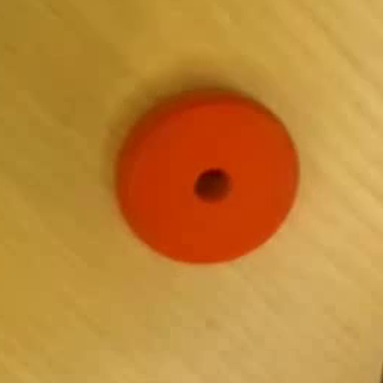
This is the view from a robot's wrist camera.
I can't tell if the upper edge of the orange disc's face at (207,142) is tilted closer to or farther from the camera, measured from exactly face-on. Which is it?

Closer.

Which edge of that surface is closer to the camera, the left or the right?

Left.

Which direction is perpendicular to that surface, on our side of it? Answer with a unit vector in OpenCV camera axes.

[0.15, 0.32, -0.93]

